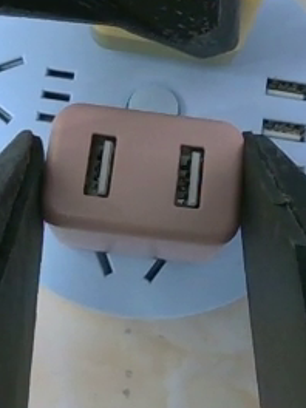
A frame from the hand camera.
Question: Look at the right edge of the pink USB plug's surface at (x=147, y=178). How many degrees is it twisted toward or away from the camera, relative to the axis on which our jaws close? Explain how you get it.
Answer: Normal (right, down, forward): x=0.01, y=-0.25, z=-0.97
Line between the fingertips: x=1.00, y=0.01, z=-0.01
Result: 1 degree away

